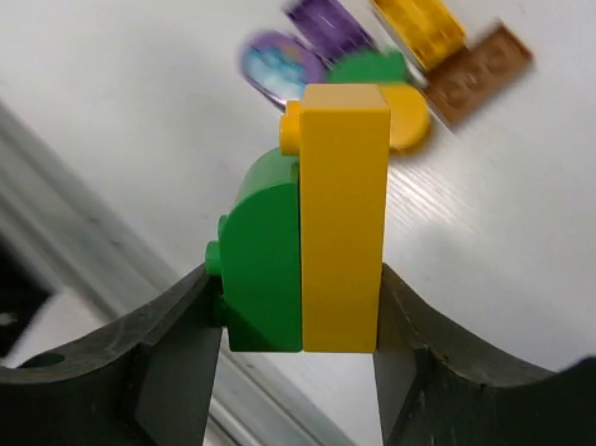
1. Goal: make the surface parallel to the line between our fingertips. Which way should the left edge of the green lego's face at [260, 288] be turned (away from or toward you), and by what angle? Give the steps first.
Normal (right, down, forward): x=-0.11, y=0.34, z=-0.93
Line between the fingertips: x=1.00, y=0.00, z=-0.04
Result: Turn it 4° toward me
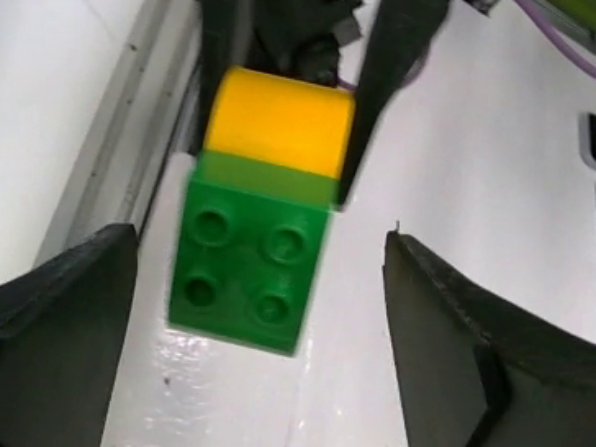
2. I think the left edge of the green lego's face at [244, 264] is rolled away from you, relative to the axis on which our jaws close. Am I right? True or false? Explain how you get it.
Normal (right, down, forward): x=-0.13, y=0.31, z=-0.94
Line between the fingertips: x=1.00, y=0.01, z=0.02
Result: True
